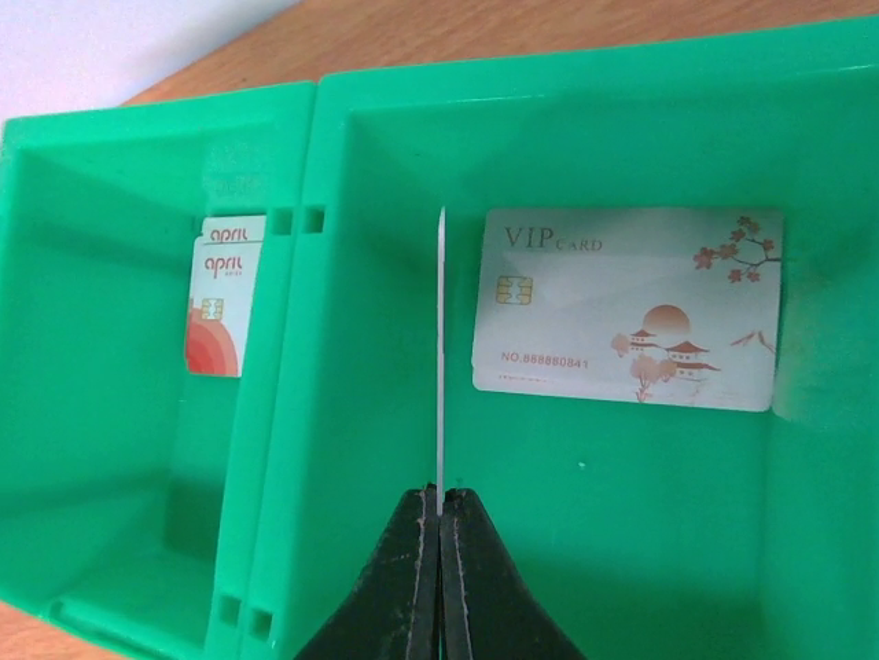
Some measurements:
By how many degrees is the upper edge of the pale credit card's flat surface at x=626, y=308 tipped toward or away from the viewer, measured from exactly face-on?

5° away.

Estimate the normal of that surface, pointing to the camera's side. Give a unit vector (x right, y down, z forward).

[-0.36, -0.04, -0.93]

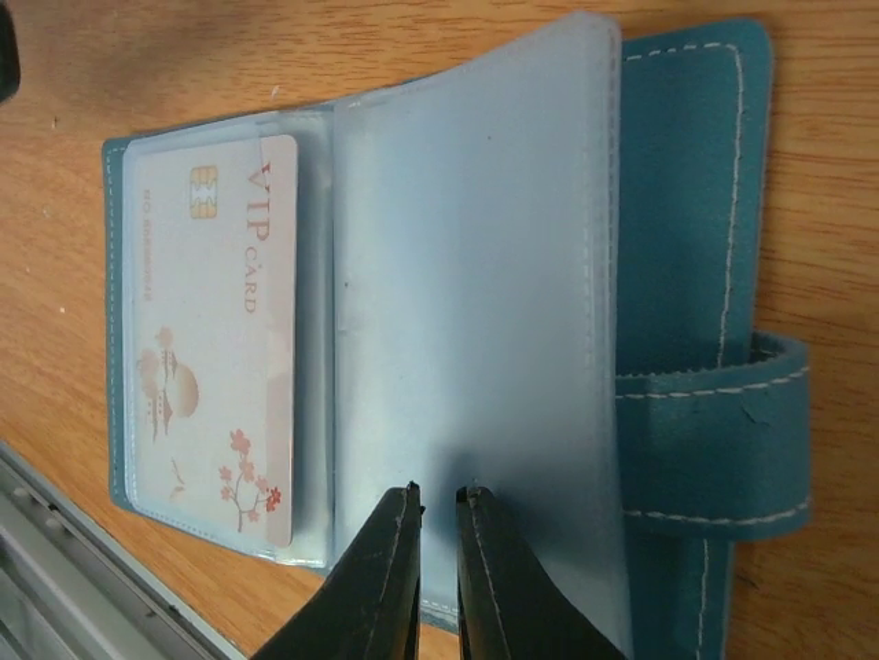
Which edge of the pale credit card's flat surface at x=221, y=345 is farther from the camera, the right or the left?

Left.

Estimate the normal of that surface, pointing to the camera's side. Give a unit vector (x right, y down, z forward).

[-0.53, 0.07, -0.85]

